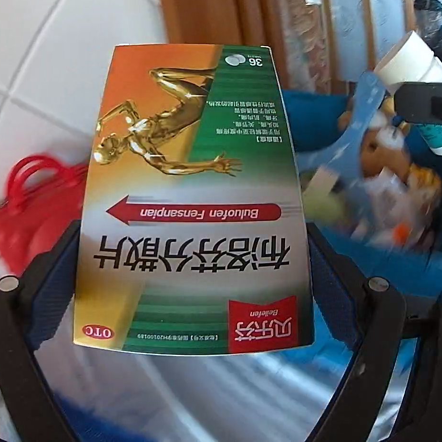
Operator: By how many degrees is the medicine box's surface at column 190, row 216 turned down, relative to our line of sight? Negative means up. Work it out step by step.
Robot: Normal (right, down, forward): x=0.08, y=-0.29, z=-0.96
Result: -17
